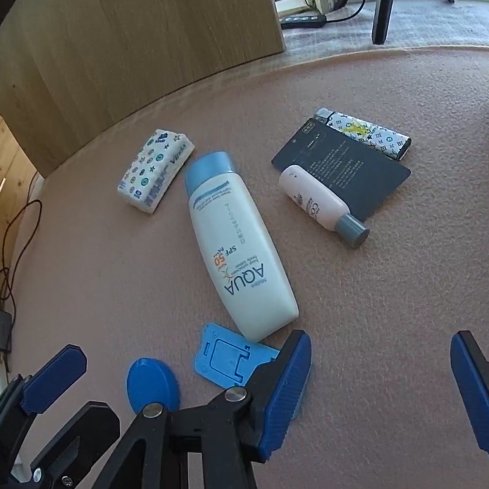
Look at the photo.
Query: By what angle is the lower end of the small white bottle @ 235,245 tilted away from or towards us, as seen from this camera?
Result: Towards by 33 degrees.
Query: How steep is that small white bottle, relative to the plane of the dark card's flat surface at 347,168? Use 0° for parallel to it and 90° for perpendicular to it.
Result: 0 degrees.
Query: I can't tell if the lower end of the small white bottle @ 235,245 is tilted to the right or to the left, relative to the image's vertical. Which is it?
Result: Right.
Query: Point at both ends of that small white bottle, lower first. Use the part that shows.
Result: 275,332 and 204,155
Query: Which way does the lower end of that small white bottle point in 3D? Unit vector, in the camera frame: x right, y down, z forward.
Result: x=0.36, y=0.80, z=-0.49
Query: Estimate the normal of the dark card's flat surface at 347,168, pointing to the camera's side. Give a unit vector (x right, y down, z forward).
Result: x=-0.59, y=-0.22, z=-0.78
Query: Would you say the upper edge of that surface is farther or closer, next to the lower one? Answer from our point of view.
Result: Farther.
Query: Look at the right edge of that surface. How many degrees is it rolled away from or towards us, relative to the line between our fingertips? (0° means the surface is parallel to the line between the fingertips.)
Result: Towards by 11 degrees.
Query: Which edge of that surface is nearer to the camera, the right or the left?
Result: Right.
